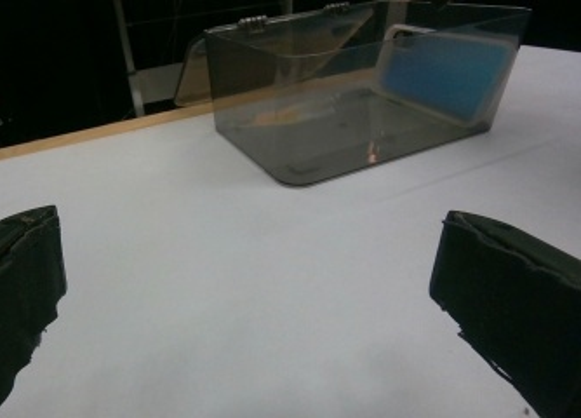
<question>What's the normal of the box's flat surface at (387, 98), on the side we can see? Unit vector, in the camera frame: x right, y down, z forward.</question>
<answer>x=0.52, y=0.50, z=-0.70</answer>
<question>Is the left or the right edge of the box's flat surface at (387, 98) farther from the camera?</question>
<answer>Right.</answer>
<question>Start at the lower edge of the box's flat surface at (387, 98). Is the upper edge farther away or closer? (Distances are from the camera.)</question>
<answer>Closer.</answer>
